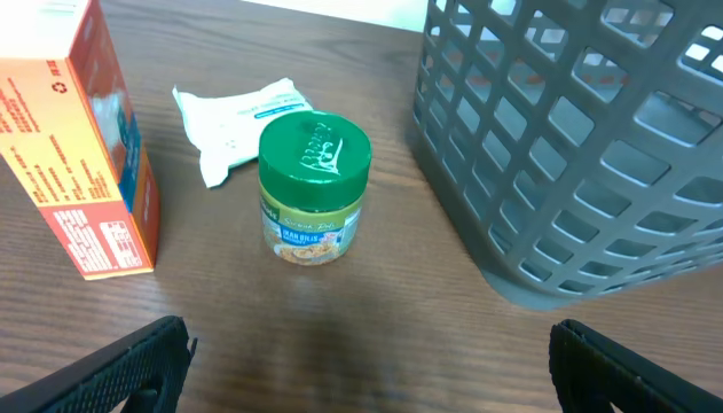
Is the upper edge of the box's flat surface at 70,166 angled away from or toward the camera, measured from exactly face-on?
toward the camera
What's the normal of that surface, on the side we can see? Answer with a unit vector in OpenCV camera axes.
x=0.29, y=0.74, z=-0.61
